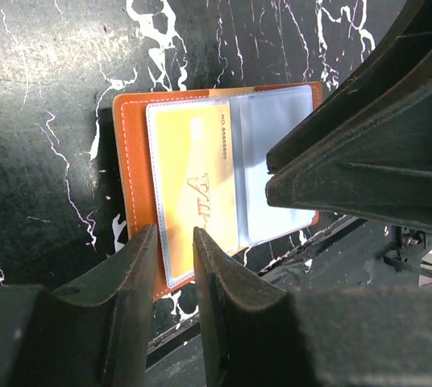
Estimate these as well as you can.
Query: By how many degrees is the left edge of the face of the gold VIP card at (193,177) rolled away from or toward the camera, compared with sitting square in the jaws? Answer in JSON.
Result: {"direction": "toward", "degrees": 35}
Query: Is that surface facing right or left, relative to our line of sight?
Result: Right.
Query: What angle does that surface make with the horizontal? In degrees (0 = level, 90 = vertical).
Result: 6 degrees.
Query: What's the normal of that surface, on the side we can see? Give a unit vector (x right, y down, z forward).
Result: x=0.67, y=0.13, z=-0.73
